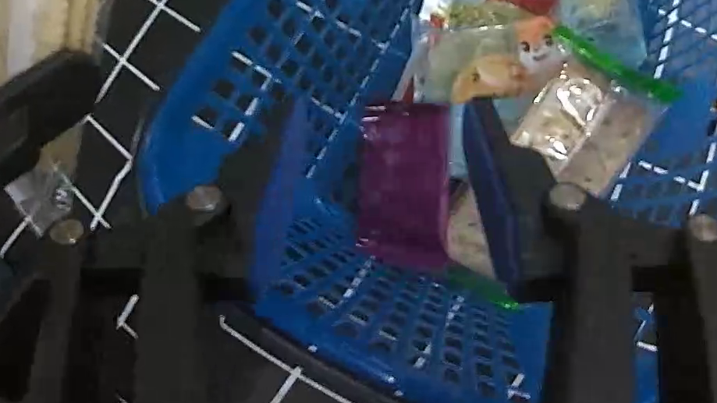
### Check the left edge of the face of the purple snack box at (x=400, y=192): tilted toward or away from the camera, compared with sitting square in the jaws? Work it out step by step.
Normal (right, down, forward): [-0.47, 0.25, -0.85]
Line between the fingertips: [1.00, 0.01, -0.04]
Result: Away from the camera.

